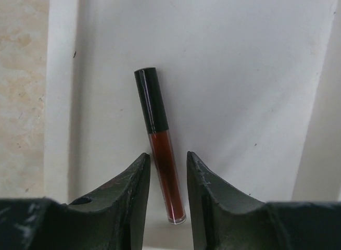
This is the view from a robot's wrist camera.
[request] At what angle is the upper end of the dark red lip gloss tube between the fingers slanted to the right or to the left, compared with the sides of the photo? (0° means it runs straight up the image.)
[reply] 12 degrees left
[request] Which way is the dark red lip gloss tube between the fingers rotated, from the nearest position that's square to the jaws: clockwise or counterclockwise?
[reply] CCW
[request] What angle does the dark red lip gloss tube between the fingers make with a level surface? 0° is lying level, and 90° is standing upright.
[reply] 2 degrees
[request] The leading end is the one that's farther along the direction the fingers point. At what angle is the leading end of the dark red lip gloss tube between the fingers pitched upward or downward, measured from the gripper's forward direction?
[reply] 51 degrees up
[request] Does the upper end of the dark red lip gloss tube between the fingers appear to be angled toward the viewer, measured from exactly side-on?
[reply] yep
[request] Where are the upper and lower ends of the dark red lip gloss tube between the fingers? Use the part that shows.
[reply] [145, 68] and [178, 224]
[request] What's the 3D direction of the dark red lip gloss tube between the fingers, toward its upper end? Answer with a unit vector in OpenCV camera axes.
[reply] [-0.20, -0.96, -0.18]
